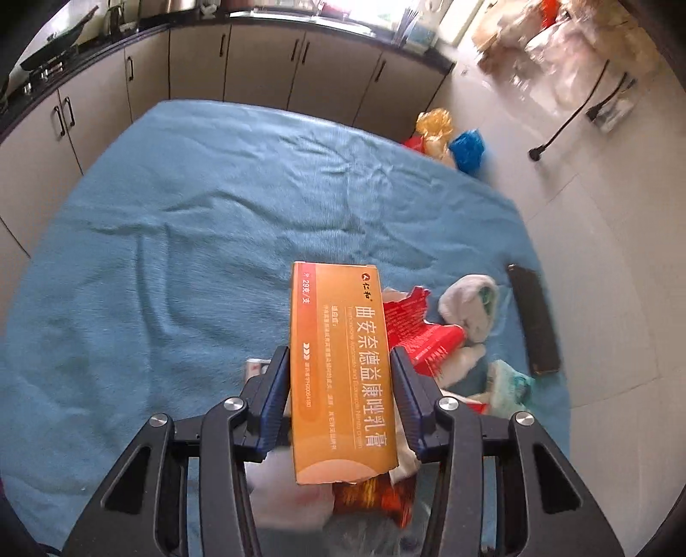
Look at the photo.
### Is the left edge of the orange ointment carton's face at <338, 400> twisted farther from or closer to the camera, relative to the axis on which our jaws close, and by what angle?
15 deg closer

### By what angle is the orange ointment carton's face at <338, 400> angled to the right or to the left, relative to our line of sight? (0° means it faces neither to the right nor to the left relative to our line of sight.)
15 deg right

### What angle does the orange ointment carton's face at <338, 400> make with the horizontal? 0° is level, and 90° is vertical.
3 deg

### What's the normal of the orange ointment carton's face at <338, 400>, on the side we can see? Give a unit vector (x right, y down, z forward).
[0.28, -0.51, -0.81]

